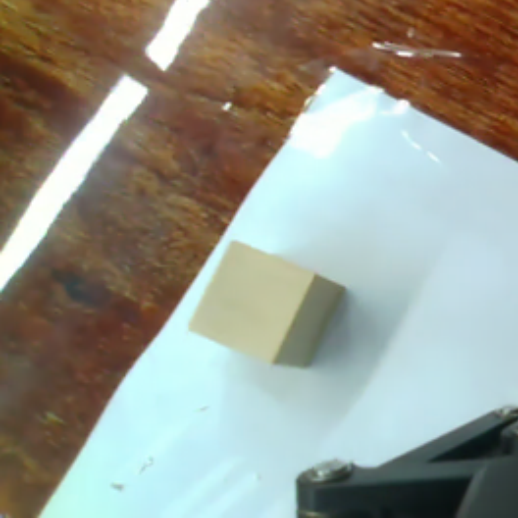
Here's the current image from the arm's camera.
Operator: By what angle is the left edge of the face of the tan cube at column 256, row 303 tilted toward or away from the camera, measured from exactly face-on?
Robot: away by 22 degrees
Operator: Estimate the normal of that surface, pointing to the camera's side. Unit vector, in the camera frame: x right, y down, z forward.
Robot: (-0.38, -0.12, -0.92)
